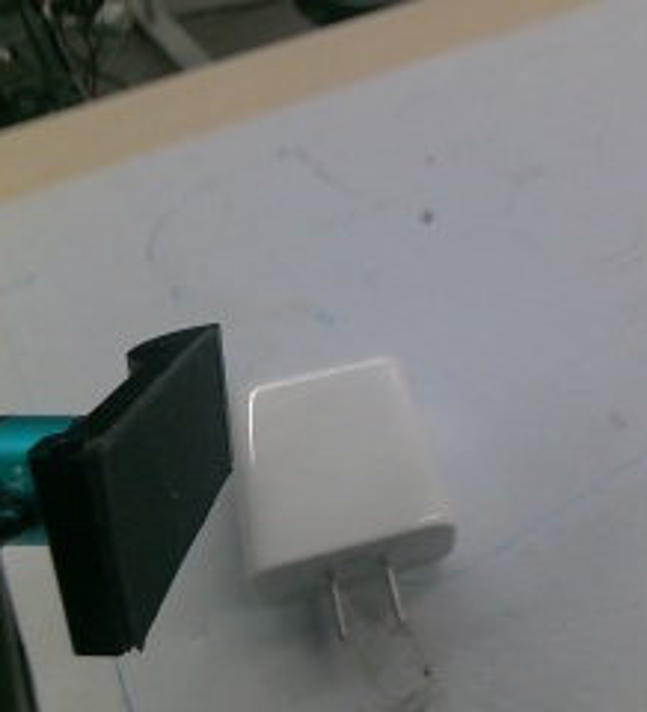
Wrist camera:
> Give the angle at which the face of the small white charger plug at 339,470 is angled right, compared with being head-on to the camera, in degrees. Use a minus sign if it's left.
-4
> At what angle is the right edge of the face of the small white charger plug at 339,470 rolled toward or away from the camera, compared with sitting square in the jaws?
2° away from the camera.
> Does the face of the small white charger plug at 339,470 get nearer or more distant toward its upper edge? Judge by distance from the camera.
More distant.
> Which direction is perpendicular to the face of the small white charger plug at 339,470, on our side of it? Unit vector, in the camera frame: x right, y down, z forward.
[-0.08, -0.61, -0.79]
